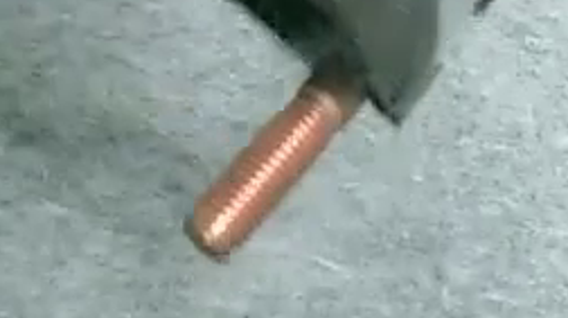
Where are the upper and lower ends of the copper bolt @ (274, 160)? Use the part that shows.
(349, 73) and (198, 247)
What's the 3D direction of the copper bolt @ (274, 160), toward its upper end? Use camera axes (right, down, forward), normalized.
(0.59, -0.69, 0.42)
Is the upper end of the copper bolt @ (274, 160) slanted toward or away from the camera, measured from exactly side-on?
away from the camera
